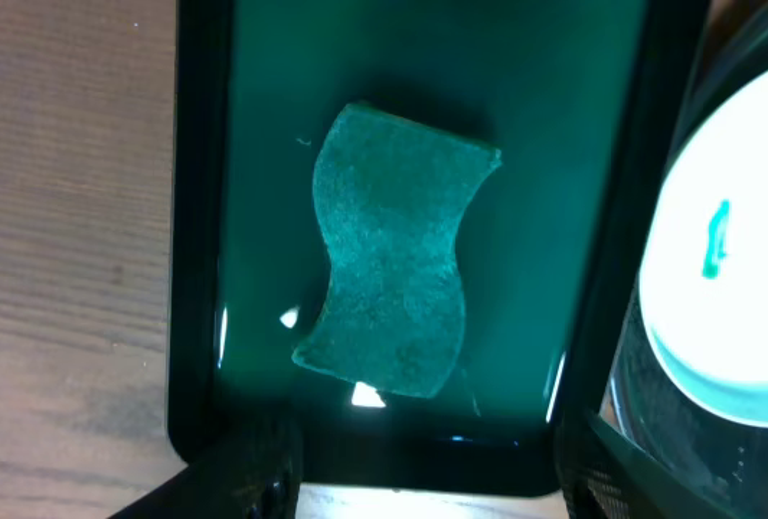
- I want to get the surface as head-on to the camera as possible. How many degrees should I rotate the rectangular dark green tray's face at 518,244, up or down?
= Turn it 12 deg up.
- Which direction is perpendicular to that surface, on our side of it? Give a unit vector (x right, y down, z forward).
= x=0.00, y=0.23, z=-0.97
